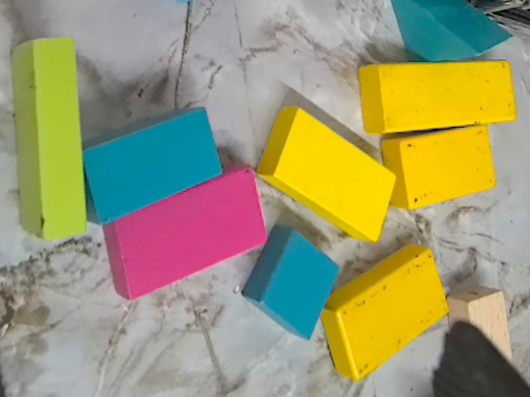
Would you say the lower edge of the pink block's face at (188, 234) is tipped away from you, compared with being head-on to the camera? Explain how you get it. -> Normal (right, down, forward): [0.54, 0.08, -0.84]
Result: yes
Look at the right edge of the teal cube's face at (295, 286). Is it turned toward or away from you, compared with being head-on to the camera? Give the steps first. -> Normal (right, down, forward): [0.50, 0.05, -0.87]
Result: away from me
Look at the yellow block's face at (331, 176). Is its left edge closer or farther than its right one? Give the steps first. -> Normal (right, down, forward): [0.52, 0.07, -0.85]
Result: closer
